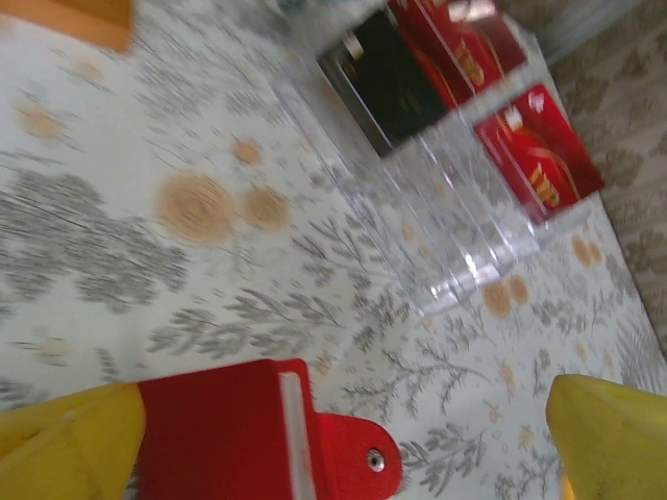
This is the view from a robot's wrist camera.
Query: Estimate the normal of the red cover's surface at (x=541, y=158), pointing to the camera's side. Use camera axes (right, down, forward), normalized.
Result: (-0.21, 0.20, -0.96)
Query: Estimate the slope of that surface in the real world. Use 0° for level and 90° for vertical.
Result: 57 deg
